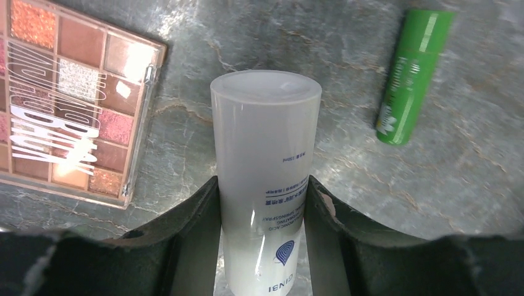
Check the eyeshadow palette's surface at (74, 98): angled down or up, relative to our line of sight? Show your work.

Normal (right, down, forward): [0.09, 0.47, -0.88]
Result: down

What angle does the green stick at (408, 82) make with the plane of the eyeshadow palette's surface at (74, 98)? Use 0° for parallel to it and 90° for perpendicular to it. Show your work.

Ends: upper (430, 9); lower (388, 144)
Axis, lower to upper (right, down, forward): [0.05, -0.88, -0.48]
Other normal: [0.09, 0.47, -0.88]
Result: 1°

